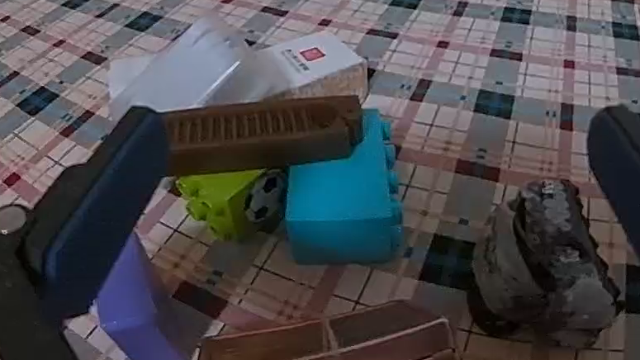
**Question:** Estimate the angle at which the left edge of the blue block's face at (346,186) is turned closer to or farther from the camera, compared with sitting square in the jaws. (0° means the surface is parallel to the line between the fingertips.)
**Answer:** closer to the camera by 1 degree

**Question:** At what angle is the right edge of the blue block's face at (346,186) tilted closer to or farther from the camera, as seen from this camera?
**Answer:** 0 degrees

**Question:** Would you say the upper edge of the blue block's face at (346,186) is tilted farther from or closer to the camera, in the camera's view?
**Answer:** farther from the camera

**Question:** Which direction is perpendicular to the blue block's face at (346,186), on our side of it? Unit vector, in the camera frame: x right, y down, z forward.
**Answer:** (-0.04, -0.65, -0.76)

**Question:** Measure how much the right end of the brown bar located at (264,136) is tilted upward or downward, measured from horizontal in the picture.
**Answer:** upward by 7 degrees

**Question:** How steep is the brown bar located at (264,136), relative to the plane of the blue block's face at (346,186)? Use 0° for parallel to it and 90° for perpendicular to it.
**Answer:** 1 degree

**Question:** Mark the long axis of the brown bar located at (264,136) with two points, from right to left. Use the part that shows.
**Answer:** (364,122) and (163,145)

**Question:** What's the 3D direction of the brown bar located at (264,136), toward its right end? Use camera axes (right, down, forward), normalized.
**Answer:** (0.98, -0.16, 0.06)

